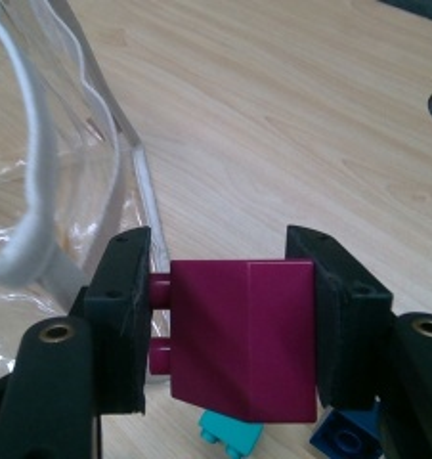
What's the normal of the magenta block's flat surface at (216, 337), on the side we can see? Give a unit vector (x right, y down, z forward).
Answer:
x=-0.36, y=0.00, z=-0.93
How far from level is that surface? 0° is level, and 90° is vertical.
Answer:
32 degrees.
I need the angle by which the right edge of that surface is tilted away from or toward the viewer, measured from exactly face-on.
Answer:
Toward by 22 degrees.
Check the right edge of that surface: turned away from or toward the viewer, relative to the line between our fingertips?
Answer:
Toward.
